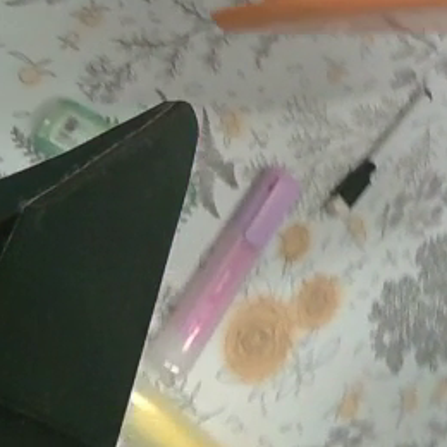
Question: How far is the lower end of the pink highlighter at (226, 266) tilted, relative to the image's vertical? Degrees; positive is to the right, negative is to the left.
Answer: -33

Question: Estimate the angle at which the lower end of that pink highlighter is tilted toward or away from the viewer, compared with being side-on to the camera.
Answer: toward by 2 degrees

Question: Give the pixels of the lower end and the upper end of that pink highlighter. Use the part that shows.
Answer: (158, 372) and (287, 172)

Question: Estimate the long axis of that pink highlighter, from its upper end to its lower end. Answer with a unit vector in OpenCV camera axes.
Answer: (-0.54, 0.84, -0.07)

